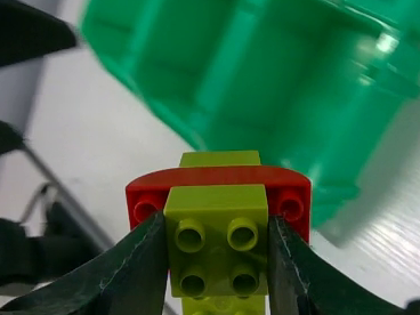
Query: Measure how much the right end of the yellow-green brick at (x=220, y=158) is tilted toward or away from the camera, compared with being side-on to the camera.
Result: toward the camera by 4°
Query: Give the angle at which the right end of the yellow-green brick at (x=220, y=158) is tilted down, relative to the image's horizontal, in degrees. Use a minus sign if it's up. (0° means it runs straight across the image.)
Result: -2
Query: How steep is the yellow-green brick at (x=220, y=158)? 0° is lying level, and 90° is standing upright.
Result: 39°
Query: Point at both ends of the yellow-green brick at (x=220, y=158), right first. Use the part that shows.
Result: (x=260, y=157) and (x=179, y=159)
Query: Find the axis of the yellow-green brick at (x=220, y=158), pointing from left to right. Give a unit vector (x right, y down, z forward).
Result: [0.99, -0.03, -0.10]
